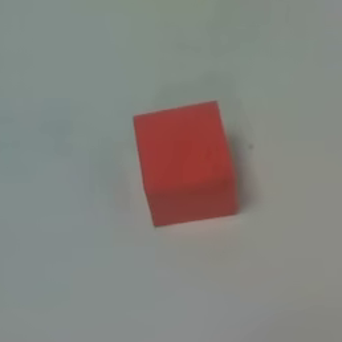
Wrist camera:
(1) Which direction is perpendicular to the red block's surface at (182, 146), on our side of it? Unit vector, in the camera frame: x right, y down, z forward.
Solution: x=-0.06, y=-0.49, z=-0.87
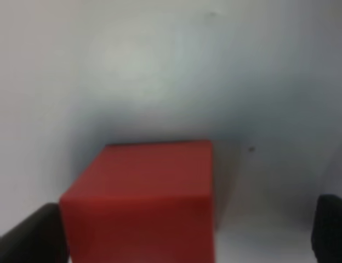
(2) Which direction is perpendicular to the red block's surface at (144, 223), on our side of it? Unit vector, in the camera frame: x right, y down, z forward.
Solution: x=-0.10, y=0.33, z=-0.94
